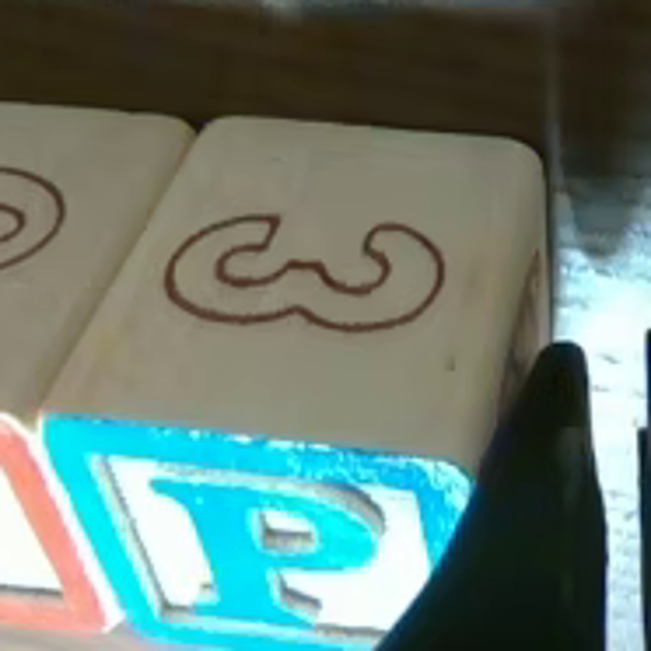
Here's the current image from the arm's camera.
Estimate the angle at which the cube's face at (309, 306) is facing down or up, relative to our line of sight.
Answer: up by 40 degrees
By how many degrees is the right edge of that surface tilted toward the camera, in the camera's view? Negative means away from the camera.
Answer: 10
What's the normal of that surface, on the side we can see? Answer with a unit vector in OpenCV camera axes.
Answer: [-0.13, -0.62, -0.78]
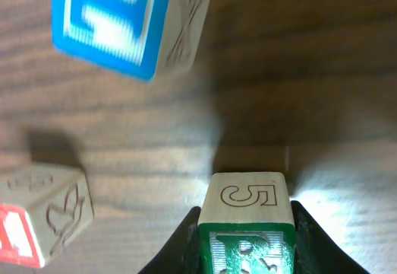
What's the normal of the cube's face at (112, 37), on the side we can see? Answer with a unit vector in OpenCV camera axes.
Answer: [-0.31, 0.35, -0.88]
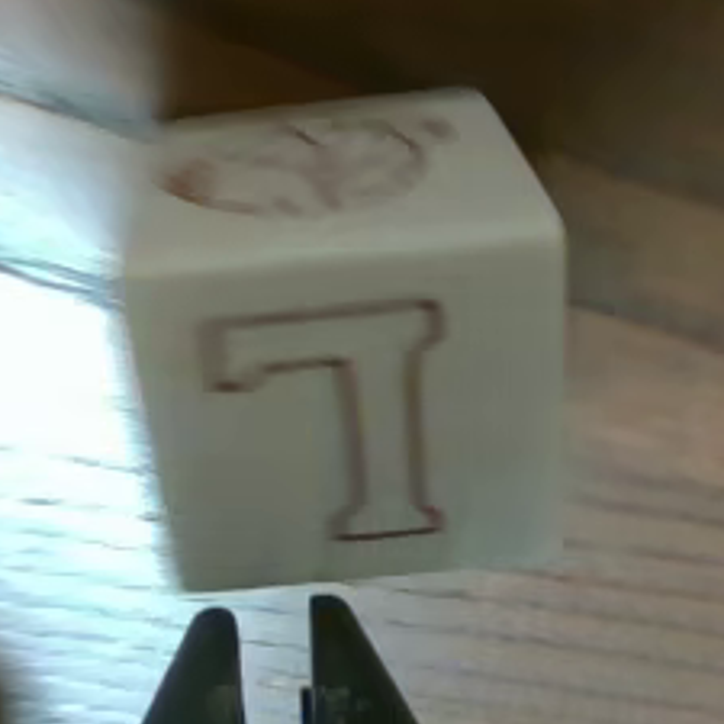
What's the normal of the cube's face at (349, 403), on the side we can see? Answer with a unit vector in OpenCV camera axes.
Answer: [0.13, 0.48, -0.87]
